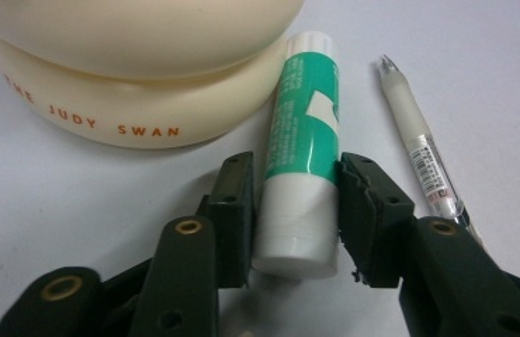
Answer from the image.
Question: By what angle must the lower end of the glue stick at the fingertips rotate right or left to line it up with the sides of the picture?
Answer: turn it right by 5°

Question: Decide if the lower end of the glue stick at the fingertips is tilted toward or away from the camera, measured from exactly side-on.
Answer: toward

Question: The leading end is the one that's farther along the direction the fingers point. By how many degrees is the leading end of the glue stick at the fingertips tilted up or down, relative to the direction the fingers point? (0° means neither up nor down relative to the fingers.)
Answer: up by 44°

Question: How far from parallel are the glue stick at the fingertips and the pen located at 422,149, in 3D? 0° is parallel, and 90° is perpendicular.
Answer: 15°

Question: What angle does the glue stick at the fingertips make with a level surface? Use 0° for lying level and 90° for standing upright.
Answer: 3°

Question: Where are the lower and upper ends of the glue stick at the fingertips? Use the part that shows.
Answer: 290,278 and 312,31

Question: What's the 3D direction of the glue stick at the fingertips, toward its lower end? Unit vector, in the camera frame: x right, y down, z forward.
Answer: (-0.14, 0.87, -0.46)

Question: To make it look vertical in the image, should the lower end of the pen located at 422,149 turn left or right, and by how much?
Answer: turn it left by 24°

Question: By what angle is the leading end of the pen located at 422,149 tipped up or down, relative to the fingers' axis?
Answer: up by 44°

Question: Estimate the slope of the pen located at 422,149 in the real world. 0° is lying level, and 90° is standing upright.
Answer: 0°

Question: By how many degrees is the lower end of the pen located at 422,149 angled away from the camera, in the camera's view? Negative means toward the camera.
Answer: -26

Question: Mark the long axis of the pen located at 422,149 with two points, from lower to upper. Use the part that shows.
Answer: 466,250 and 381,56

